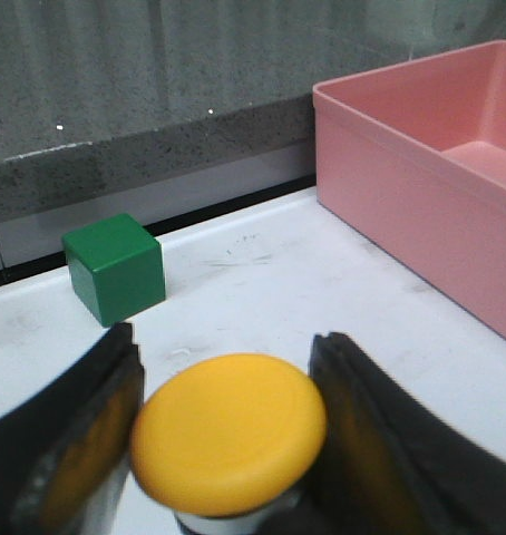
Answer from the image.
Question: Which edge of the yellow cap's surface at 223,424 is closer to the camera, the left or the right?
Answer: The right edge.

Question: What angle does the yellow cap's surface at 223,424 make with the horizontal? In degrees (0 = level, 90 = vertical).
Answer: 9 degrees.

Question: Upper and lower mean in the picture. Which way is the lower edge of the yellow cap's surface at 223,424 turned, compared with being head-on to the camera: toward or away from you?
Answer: Toward.

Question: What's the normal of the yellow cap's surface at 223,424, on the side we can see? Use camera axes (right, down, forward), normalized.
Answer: x=-0.09, y=-0.85, z=-0.53

